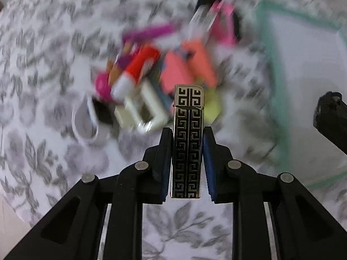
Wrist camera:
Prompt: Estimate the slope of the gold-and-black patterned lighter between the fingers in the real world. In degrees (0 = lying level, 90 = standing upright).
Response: 13 degrees

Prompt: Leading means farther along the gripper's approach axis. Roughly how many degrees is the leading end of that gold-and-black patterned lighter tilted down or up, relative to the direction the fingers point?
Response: 64 degrees up

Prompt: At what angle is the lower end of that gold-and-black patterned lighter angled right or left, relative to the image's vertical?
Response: 4 degrees left

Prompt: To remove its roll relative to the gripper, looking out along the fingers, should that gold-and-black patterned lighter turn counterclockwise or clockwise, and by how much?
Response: Turn it 4 degrees counterclockwise

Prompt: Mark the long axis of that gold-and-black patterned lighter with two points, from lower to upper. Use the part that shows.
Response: [184, 198] and [191, 85]

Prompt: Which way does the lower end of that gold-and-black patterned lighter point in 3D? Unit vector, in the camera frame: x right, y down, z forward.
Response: (-0.07, 1.00, 0.05)

